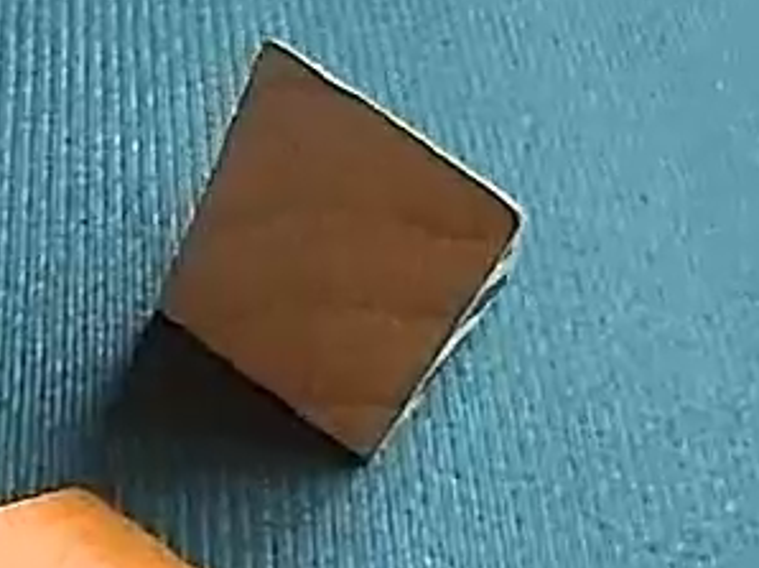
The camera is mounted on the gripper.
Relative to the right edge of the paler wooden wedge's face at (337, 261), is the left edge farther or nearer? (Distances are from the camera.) farther
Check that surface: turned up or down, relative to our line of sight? down
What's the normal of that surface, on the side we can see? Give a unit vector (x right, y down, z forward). [-0.45, 0.51, -0.73]
